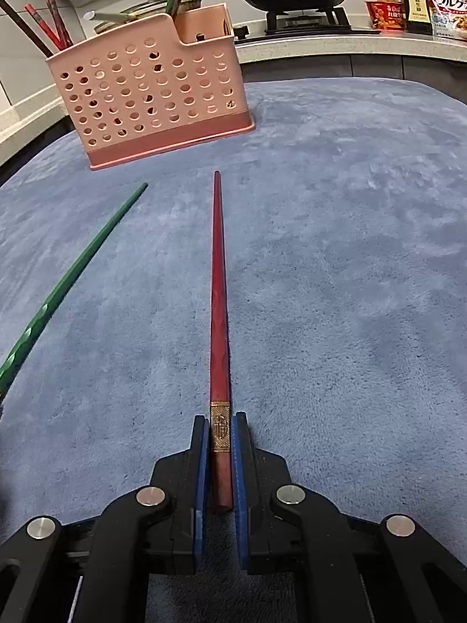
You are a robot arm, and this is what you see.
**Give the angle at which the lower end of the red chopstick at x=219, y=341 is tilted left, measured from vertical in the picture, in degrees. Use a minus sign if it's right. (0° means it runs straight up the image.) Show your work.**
Ends: lower x=221, y=511; upper x=217, y=171
Result: -1

